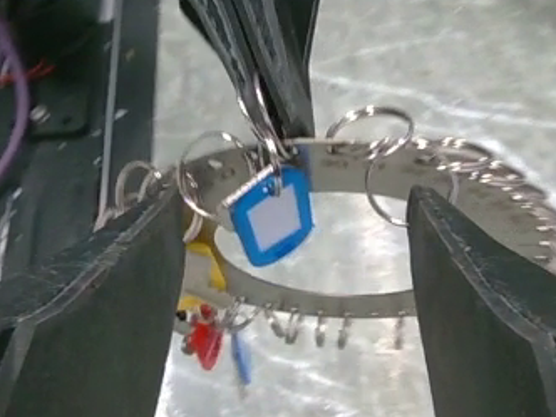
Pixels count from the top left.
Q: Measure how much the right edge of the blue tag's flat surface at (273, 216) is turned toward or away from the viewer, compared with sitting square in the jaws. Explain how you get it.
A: Normal (right, down, forward): [0.30, 0.42, -0.85]
Line between the fingertips: [1.00, 0.01, -0.07]
Result: Away from the viewer by 22 degrees.
